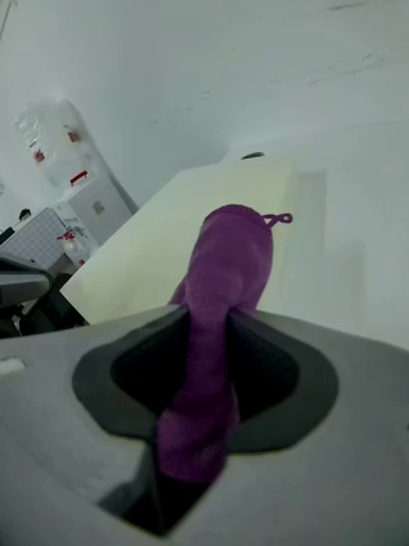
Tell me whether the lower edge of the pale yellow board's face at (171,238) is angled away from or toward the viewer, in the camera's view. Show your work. Normal (right, down, forward): x=-0.36, y=-0.58, z=-0.73
Result: Toward the viewer.
